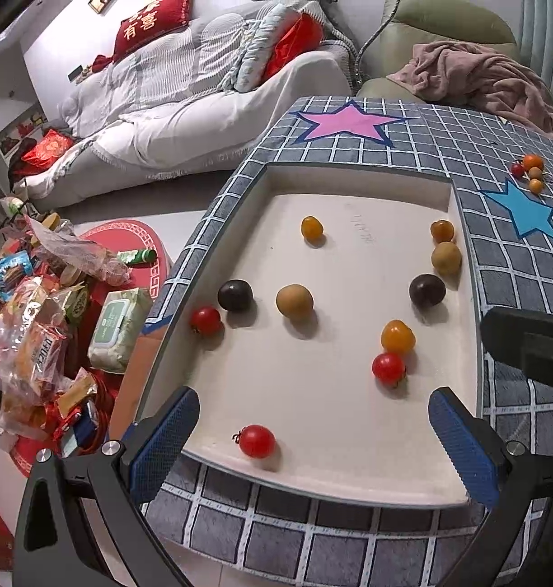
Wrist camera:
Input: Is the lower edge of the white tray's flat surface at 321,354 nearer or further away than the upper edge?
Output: Nearer.
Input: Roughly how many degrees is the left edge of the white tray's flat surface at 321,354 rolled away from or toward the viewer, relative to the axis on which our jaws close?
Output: Away by 6°.
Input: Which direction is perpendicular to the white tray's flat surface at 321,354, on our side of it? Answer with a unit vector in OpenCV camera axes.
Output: [-0.20, -0.56, -0.81]
